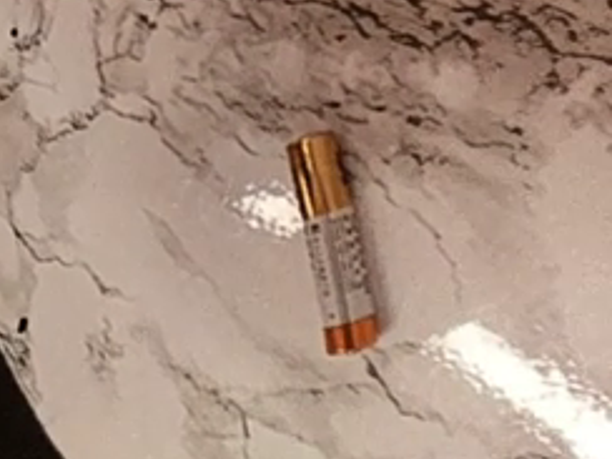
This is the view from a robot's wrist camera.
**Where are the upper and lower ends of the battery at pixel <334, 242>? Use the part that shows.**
<307, 134> and <355, 351>

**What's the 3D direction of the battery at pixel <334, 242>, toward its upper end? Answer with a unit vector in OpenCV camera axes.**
[-0.26, -0.97, 0.01]

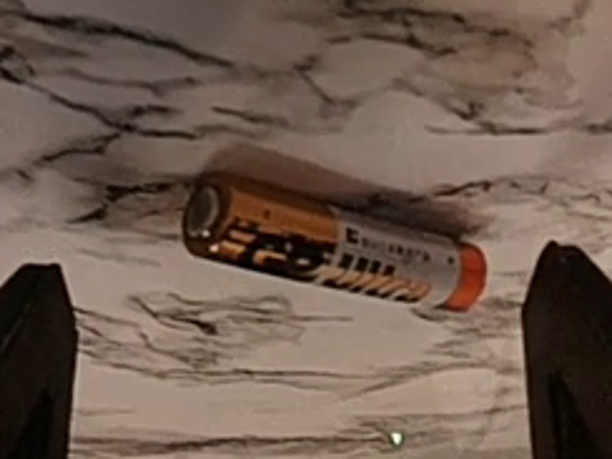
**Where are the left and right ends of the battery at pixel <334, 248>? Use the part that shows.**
<185, 208> and <484, 282>

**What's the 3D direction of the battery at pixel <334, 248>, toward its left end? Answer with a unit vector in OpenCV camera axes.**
[-0.79, -0.22, -0.57]

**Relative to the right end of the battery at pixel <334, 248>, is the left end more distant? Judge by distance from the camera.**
No

